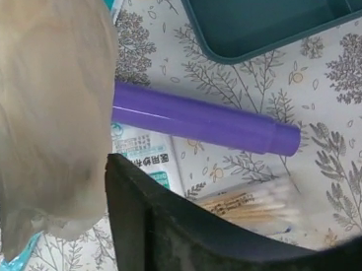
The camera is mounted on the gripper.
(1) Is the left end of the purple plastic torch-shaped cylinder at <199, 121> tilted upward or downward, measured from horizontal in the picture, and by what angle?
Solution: up by 13 degrees
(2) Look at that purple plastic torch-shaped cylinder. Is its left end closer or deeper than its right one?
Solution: closer
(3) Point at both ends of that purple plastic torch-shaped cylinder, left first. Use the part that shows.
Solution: <111, 100> and <299, 144>
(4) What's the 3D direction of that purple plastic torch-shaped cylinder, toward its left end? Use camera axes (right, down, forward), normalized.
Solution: x=-0.96, y=-0.23, z=-0.15
